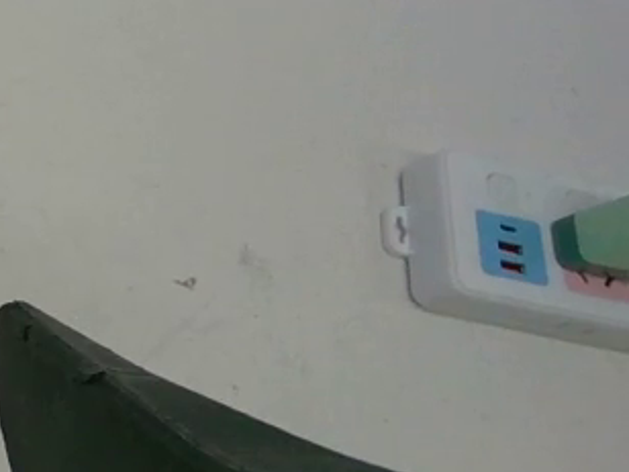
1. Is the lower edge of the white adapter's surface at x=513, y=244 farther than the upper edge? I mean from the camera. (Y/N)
N
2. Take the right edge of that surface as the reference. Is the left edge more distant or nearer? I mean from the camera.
Nearer
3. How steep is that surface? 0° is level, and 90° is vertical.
1 degree
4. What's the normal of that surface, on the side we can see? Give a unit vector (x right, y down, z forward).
[0.56, -0.32, -0.77]
